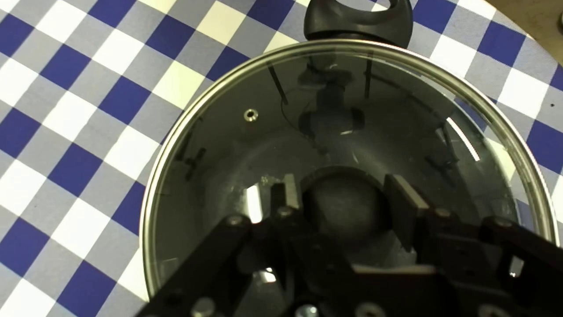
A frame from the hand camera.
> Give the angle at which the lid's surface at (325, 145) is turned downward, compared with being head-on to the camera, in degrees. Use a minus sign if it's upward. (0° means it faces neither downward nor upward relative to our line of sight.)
-17
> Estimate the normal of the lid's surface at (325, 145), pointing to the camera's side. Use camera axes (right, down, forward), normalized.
x=-0.11, y=-0.26, z=-0.96
